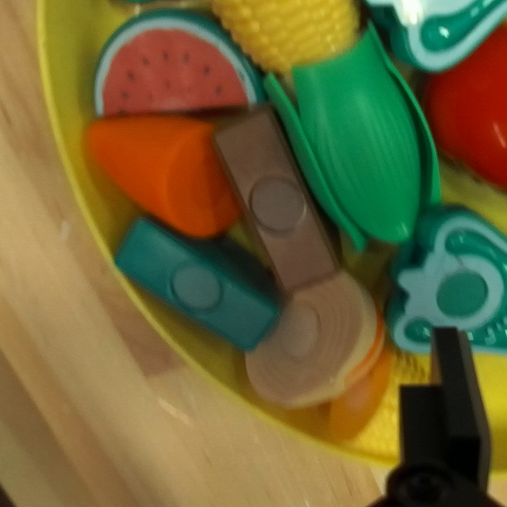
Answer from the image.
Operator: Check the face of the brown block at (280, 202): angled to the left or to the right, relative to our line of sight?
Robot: Left
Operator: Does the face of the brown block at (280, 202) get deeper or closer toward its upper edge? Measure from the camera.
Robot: Closer
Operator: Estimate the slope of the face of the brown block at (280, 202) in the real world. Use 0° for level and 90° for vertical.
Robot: 5°
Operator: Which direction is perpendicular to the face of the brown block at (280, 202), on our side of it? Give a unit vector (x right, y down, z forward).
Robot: [-0.26, 0.26, -0.93]
